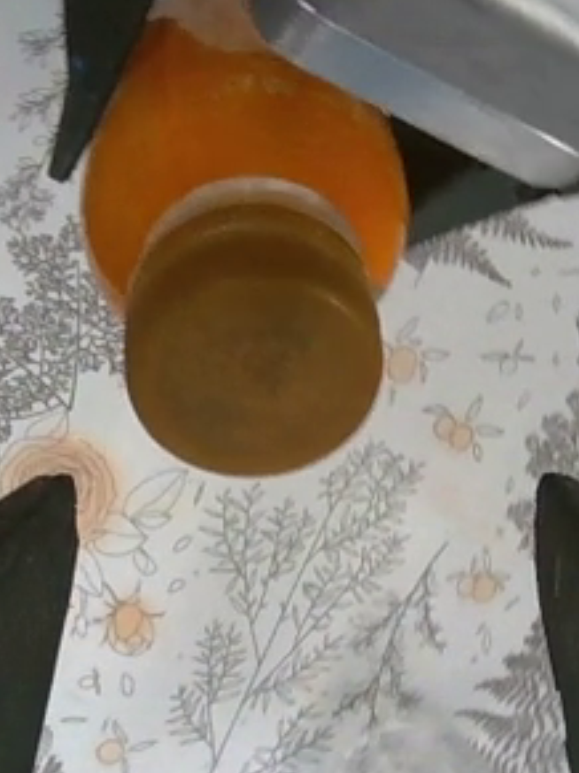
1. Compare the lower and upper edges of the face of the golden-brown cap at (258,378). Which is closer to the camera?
The upper edge.
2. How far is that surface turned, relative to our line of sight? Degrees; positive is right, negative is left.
7
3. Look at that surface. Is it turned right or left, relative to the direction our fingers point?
Right.
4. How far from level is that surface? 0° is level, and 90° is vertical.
17 deg.
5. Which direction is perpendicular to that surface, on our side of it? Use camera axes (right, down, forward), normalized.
(0.13, 0.45, -0.88)
